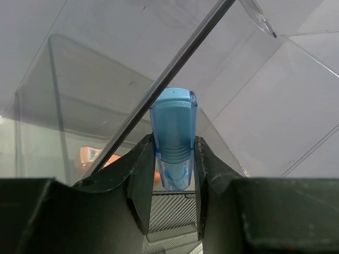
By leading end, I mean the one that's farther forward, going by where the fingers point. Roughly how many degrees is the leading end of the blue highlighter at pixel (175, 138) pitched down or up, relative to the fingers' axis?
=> up by 71°
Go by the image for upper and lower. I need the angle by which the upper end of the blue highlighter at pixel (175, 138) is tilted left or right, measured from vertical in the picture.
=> left by 1°
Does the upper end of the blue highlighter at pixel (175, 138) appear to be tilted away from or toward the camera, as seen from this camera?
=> toward
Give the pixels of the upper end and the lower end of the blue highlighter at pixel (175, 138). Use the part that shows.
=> (174, 88) and (176, 191)
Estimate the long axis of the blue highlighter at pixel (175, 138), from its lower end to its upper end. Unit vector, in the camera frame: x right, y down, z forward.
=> [-0.03, -0.82, -0.57]
